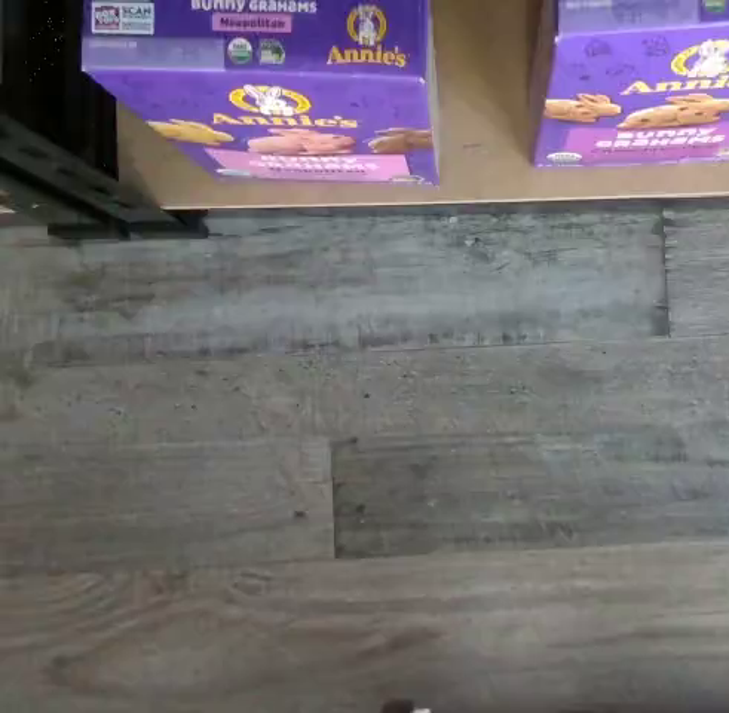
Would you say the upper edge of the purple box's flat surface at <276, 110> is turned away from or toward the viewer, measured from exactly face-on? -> Toward.
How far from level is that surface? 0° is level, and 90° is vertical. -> 89 deg.
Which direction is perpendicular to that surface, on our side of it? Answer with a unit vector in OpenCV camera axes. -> (-0.02, 1.00, -0.04)
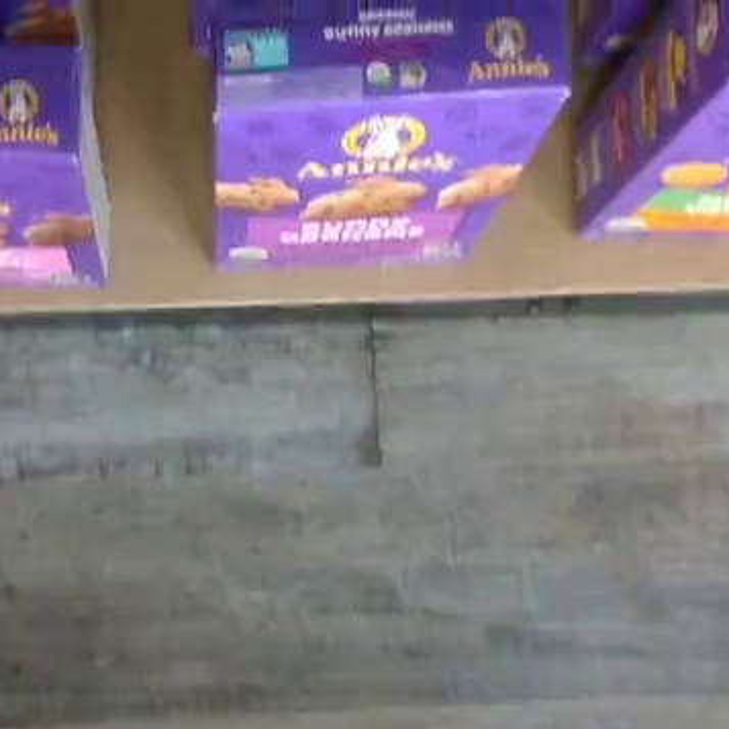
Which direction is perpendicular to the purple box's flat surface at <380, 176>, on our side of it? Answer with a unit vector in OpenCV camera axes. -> (0.07, 0.97, -0.24)
